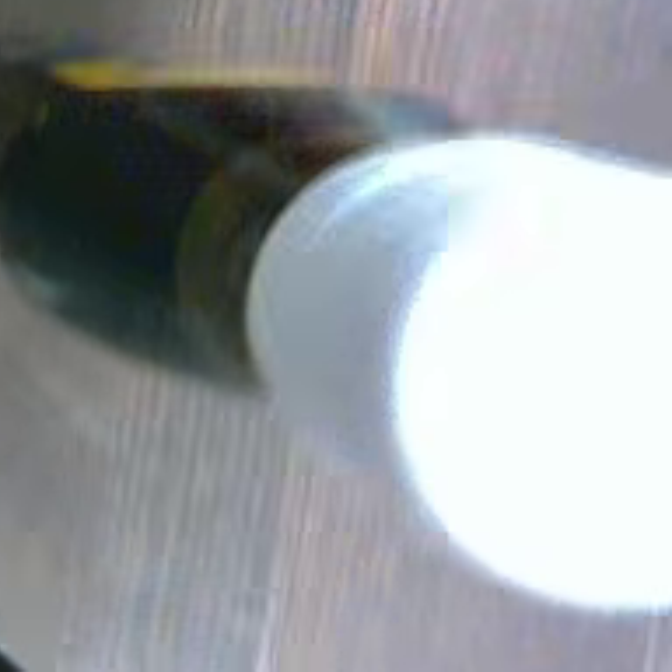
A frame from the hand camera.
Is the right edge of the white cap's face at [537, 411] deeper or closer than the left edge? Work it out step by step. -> Normal (right, down, forward): x=0.46, y=0.13, z=-0.88
Result: deeper
